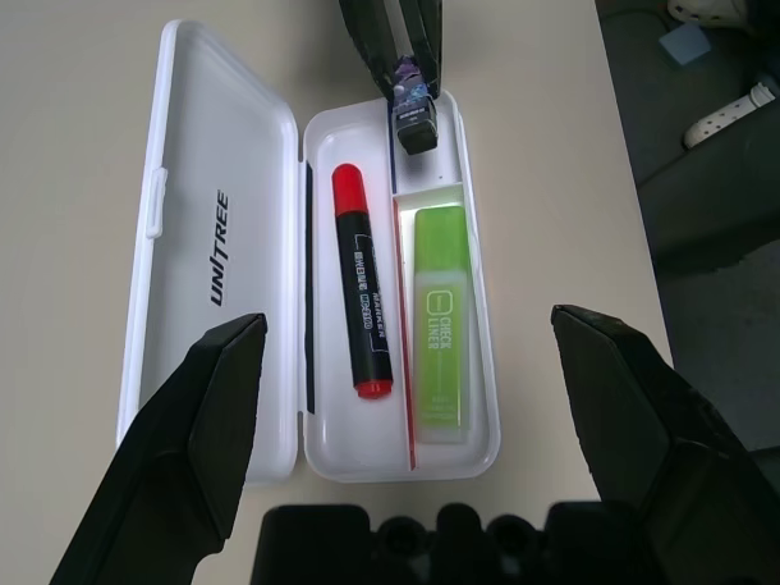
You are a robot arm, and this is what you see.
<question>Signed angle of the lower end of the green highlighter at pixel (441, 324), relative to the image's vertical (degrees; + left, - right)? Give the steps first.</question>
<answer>Ends: lower (442, 444); upper (441, 206)
Result: 0</answer>
